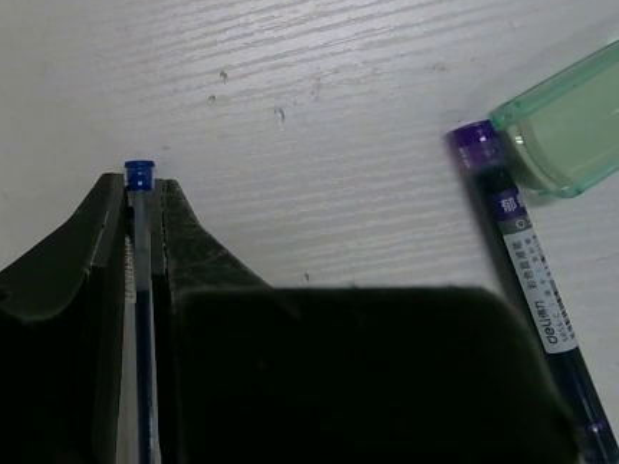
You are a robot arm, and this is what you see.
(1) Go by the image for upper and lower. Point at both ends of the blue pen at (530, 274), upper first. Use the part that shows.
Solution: (470, 124) and (609, 463)
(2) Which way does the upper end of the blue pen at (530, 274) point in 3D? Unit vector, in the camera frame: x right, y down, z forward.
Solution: [-0.31, -0.94, -0.12]
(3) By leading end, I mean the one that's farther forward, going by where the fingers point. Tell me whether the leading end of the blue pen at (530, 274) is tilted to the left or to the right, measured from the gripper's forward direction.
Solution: left
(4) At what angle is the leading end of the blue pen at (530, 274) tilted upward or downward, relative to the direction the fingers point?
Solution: 31° up
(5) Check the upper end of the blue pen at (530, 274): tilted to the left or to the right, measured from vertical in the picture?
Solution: left
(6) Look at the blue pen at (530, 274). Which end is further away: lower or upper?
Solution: lower
